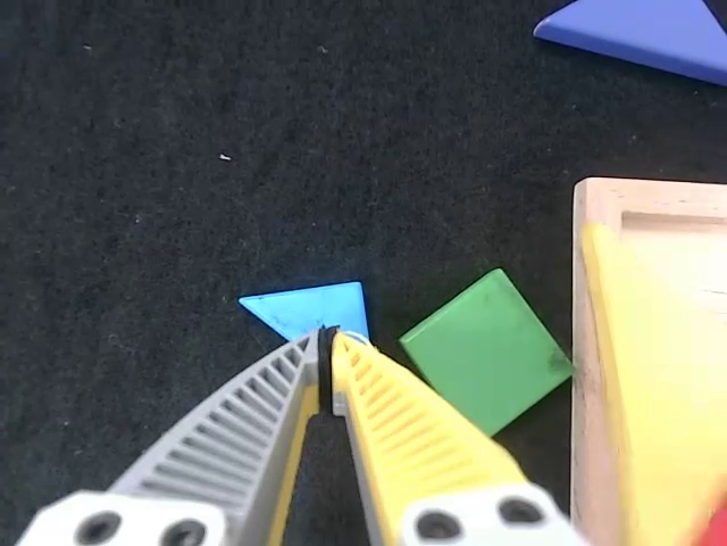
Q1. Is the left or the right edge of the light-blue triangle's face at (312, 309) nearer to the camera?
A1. Right

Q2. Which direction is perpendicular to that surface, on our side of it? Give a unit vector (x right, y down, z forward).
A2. (-0.09, -0.07, -0.99)

